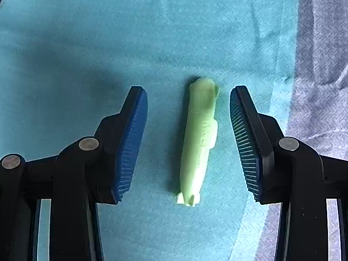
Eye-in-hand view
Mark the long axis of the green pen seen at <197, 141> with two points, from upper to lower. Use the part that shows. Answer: <204, 77> and <188, 206>
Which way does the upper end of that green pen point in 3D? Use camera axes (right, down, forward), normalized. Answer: [0.13, -0.99, 0.00]
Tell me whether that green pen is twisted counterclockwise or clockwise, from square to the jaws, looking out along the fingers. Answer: CW
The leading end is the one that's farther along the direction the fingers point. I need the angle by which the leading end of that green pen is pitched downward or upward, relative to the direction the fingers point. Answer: 52 deg up
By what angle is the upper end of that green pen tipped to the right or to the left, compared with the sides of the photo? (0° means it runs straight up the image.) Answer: 7 deg right
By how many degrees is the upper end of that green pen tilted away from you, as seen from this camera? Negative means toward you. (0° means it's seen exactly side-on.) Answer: -2
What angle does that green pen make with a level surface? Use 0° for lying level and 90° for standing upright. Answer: 2 deg
